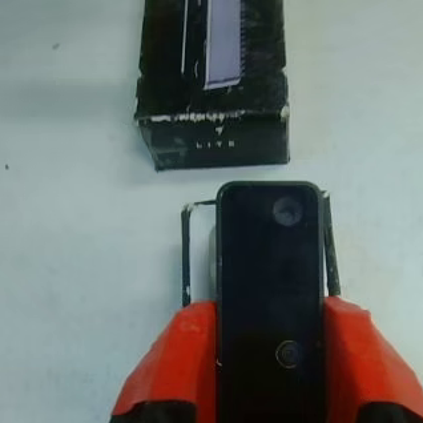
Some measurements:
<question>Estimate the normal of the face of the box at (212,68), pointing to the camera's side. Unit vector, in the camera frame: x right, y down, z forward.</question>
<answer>(-0.16, -0.53, -0.83)</answer>
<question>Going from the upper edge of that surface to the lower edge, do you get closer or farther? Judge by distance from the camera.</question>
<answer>closer</answer>
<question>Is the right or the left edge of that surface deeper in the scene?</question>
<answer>left</answer>
